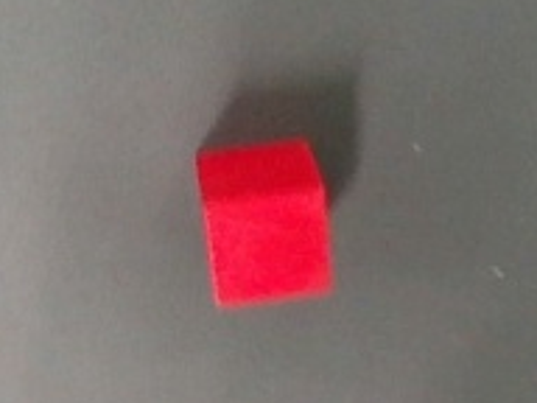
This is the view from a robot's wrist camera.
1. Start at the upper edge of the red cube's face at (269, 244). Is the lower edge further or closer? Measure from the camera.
Further.
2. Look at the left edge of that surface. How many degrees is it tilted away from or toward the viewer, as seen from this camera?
Toward by 2 deg.
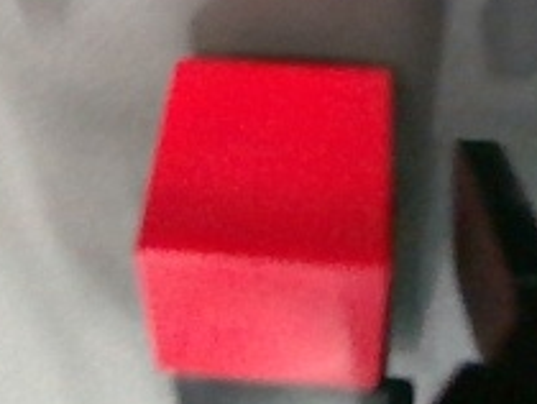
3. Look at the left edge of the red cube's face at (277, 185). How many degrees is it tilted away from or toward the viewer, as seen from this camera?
Away by 1 deg.
